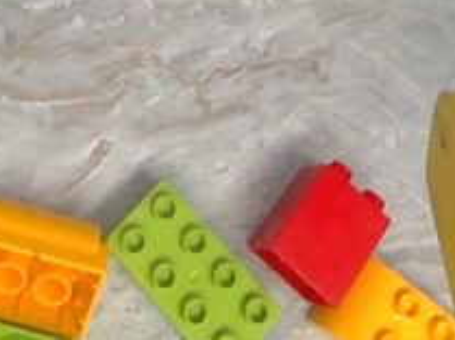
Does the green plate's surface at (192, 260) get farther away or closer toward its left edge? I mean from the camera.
Closer
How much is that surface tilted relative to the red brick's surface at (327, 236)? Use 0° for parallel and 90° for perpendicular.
2 degrees
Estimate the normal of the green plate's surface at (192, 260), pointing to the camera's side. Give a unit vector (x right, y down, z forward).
x=0.21, y=-0.04, z=-0.98
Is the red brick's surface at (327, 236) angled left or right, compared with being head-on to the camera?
Right
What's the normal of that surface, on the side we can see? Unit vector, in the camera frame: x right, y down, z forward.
x=0.25, y=-0.05, z=-0.97
